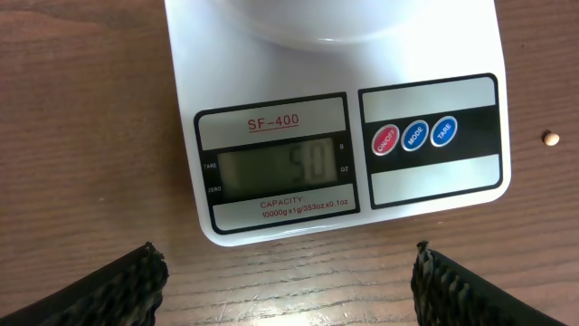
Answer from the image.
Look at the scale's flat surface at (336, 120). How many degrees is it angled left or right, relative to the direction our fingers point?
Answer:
6° right.
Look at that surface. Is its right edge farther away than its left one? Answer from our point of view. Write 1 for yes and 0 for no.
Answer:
1
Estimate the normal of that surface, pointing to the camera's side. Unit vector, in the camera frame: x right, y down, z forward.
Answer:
[0.09, 0.07, -0.99]
